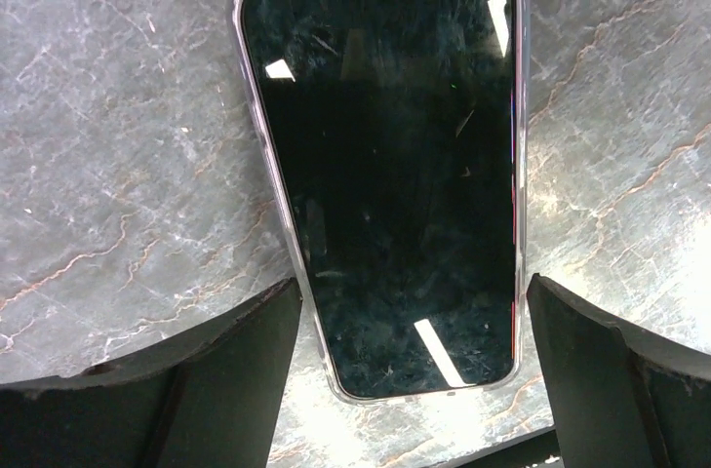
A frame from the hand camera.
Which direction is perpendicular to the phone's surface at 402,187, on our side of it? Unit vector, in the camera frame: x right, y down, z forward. (-0.03, 0.44, -0.90)
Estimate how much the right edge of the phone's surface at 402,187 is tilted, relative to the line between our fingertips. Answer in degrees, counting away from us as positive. 6
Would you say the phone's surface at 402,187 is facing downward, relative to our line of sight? yep
